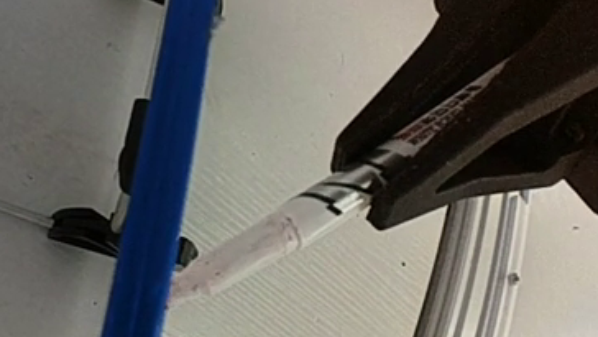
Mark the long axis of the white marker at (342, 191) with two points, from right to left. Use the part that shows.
(505, 64) and (169, 305)
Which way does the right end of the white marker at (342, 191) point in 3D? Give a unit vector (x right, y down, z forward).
x=0.79, y=-0.52, z=0.32
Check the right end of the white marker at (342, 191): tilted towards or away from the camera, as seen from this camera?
away
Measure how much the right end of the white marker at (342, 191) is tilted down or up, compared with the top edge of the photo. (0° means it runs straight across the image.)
up by 36 degrees
